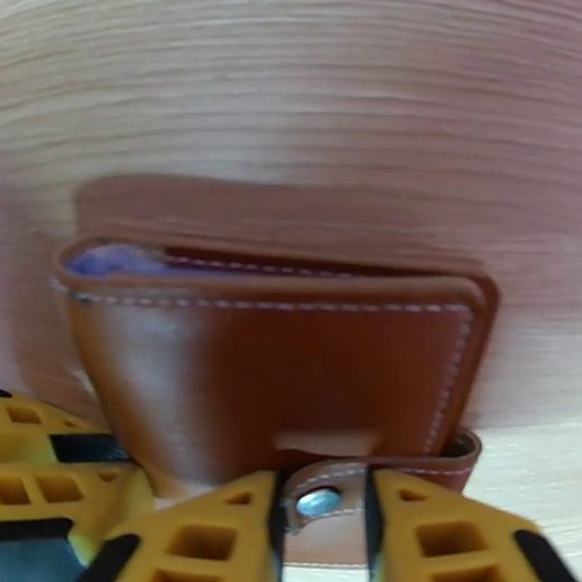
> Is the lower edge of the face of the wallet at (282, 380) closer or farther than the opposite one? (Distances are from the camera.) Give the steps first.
Normal (right, down, forward): [-0.09, 0.50, -0.86]
Result: farther
